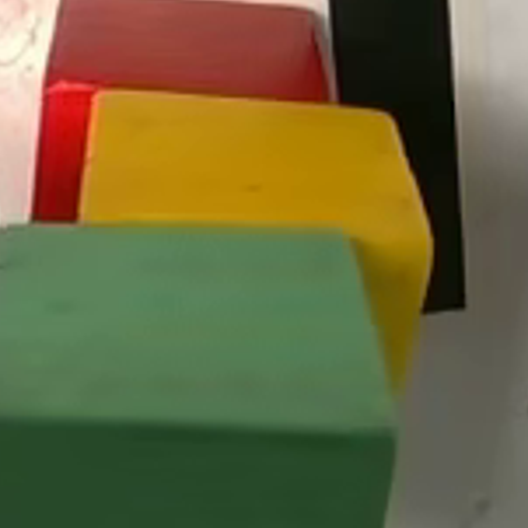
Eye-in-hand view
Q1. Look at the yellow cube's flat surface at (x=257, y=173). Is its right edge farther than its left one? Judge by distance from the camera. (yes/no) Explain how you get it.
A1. Normal (right, down, forward): [0.12, -0.86, -0.50]
Result: yes

